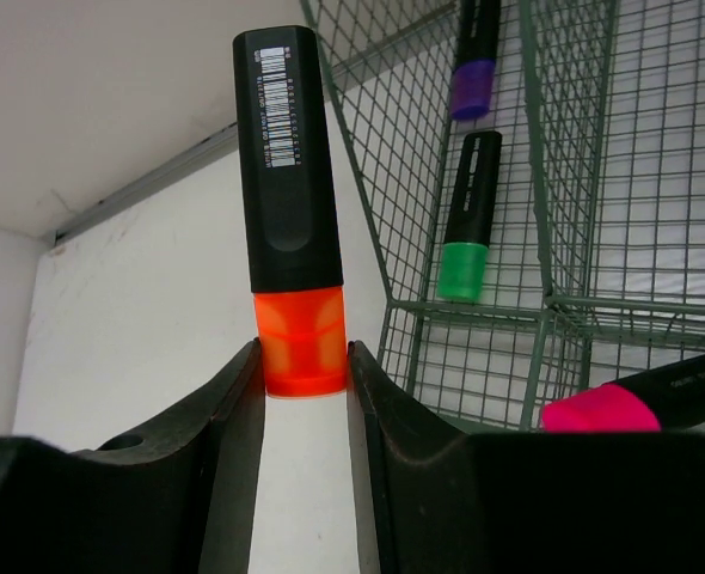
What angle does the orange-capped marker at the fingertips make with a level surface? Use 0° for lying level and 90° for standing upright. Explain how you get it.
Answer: Ends: upper (270, 27); lower (308, 396)
Axis, lower to upper (right, down, forward): [-0.10, -0.99, 0.00]
Up: [-0.52, -0.25, -0.81]
Result: 18 degrees.
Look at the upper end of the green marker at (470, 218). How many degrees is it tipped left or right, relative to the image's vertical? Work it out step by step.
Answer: Ends: upper (482, 130); lower (458, 301)
Result: Right by 8 degrees.
